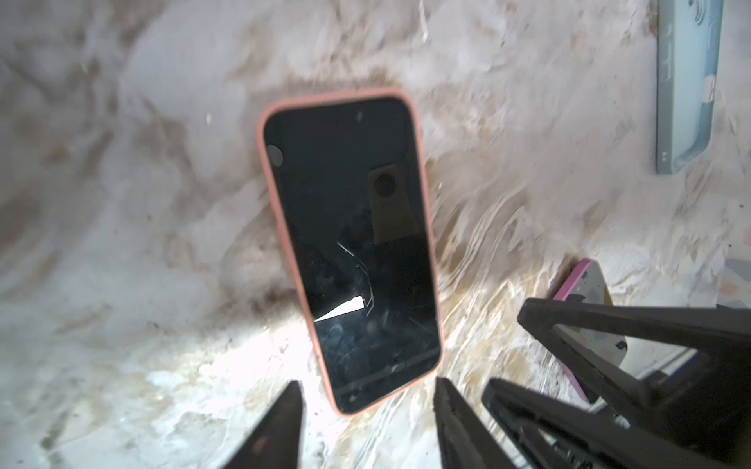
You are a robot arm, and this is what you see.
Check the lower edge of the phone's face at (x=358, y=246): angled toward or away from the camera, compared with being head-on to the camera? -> away
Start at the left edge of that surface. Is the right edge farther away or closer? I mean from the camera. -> farther away
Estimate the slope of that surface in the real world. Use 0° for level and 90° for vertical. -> 0°
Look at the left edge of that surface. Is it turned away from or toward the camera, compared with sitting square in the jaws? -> toward
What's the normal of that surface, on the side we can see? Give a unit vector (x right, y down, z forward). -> [0.42, 0.15, -0.90]
